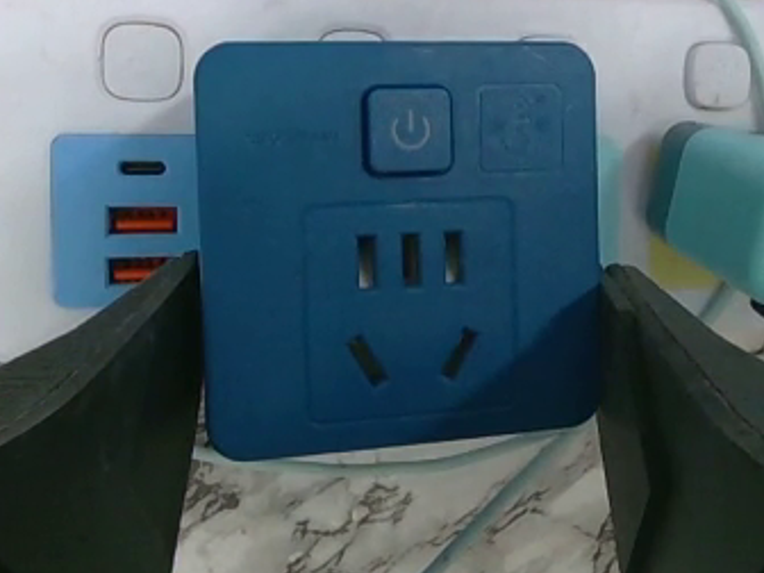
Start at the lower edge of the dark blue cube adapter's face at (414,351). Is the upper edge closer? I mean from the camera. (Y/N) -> Y
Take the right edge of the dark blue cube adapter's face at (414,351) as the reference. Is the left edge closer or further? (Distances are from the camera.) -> Closer.
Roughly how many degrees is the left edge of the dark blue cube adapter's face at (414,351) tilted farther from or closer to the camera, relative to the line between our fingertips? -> Closer by 13 degrees.
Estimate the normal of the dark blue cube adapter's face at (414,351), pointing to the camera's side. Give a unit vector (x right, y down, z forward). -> (0.15, 0.14, -0.98)
